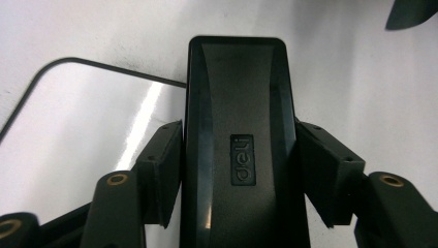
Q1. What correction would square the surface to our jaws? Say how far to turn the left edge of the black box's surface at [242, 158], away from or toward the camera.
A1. Turn it away from the camera by 4°.

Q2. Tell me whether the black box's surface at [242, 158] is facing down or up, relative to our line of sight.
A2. Up.

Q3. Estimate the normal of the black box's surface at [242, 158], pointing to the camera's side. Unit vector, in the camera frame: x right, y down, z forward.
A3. [0.07, -0.35, -0.94]

